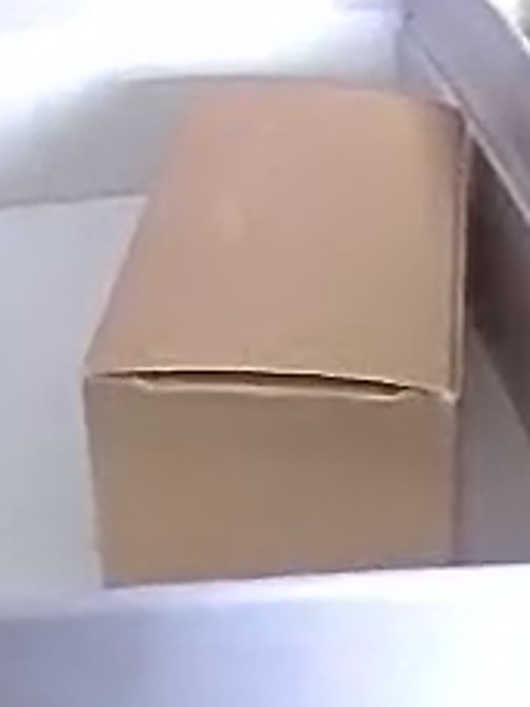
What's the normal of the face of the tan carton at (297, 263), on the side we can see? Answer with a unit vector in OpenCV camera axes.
x=-0.03, y=-0.89, z=-0.46

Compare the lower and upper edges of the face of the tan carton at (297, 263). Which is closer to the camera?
the lower edge

